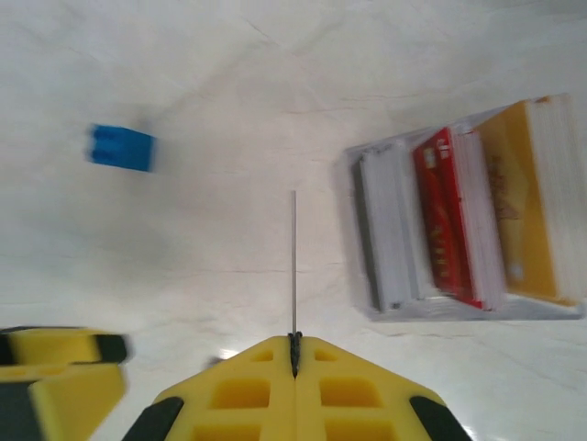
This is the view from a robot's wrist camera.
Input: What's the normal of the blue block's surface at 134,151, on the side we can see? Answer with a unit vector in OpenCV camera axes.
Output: x=0.93, y=0.20, z=-0.31
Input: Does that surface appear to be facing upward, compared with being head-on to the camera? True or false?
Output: False.
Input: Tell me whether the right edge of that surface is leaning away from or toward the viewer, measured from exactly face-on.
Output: Away from the viewer.
